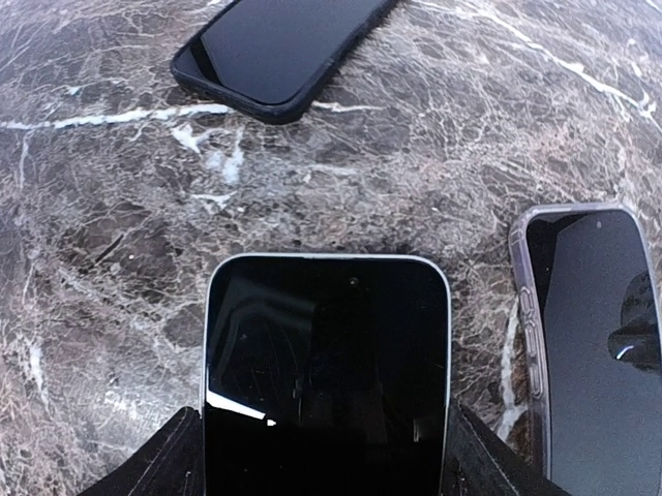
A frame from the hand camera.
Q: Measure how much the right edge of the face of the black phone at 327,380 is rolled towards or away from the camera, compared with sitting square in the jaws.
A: 4° towards.
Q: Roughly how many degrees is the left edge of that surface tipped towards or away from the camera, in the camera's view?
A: 4° away.
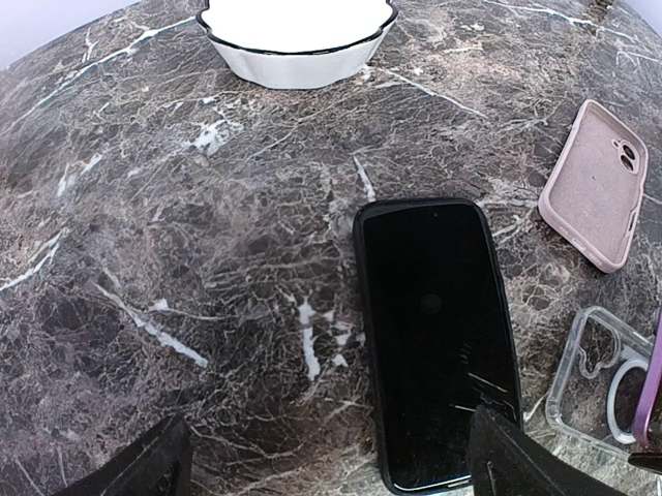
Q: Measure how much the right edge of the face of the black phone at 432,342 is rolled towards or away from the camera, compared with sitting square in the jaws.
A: 1° away.
